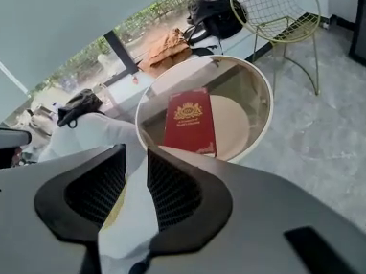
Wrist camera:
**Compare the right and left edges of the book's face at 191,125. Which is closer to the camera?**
The right edge

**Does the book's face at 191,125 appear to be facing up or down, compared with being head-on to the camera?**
Up

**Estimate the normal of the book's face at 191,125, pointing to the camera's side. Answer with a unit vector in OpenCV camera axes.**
x=-0.30, y=-0.42, z=-0.86

